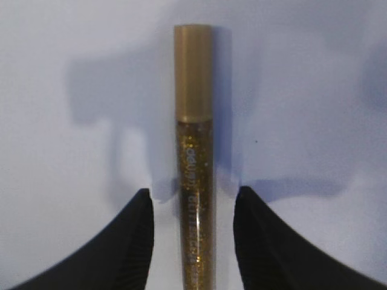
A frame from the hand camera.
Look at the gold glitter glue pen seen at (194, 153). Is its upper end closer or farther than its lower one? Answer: Closer
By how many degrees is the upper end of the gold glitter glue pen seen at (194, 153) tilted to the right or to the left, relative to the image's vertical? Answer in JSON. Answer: {"direction": "left", "degrees": 2}
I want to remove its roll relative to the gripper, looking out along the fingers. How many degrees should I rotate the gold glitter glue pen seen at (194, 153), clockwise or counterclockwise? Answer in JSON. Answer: {"turn": "CW", "degrees": 2}
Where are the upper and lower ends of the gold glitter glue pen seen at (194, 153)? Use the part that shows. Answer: (190, 24) and (199, 289)
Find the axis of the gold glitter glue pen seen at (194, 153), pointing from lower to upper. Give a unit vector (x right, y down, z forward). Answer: [-0.03, -0.93, -0.36]
